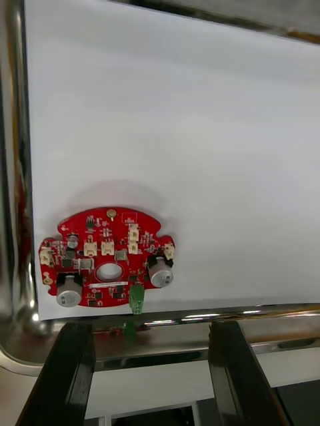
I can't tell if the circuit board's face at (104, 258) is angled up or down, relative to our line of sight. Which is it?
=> down
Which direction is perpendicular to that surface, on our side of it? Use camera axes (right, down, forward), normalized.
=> (0.23, 0.52, -0.82)
